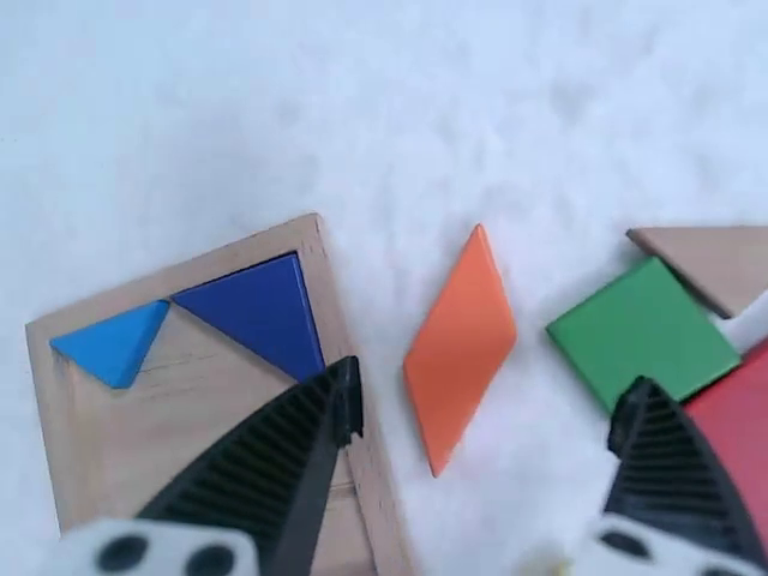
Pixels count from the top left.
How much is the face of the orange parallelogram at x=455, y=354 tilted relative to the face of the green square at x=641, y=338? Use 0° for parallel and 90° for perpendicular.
4°.

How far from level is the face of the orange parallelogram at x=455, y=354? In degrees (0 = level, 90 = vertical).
1°.

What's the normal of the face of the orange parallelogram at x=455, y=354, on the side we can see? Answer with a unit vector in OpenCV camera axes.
x=-0.26, y=-0.05, z=-0.97

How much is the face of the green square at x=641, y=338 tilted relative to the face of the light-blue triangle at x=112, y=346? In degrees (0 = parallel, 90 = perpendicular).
3°.

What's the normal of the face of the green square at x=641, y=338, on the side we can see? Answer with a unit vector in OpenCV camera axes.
x=-0.32, y=-0.06, z=-0.95

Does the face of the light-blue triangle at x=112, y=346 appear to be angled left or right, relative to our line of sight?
Left.

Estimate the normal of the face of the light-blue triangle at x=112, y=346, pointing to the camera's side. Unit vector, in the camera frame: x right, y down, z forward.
x=-0.27, y=-0.09, z=-0.96

